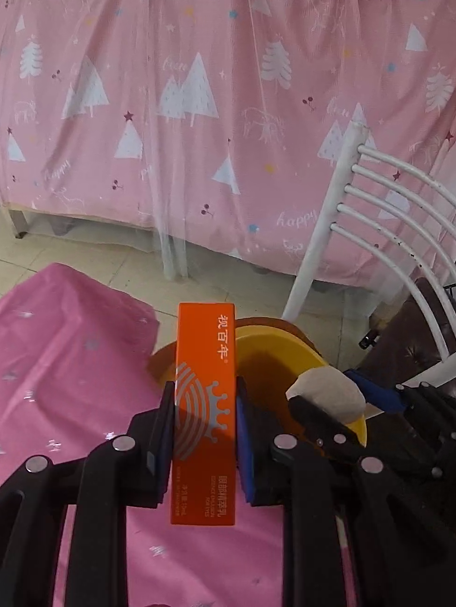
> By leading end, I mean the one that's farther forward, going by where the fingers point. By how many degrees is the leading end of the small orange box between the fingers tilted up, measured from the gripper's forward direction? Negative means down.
51
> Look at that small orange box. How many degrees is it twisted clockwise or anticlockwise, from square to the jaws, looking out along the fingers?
0°
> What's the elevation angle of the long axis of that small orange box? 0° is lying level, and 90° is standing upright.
9°
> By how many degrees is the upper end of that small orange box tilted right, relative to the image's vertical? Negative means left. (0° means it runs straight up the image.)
0
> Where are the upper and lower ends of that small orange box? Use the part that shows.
<205, 303> and <206, 525>
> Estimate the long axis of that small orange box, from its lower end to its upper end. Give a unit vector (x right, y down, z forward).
x=-0.04, y=-0.90, z=0.44
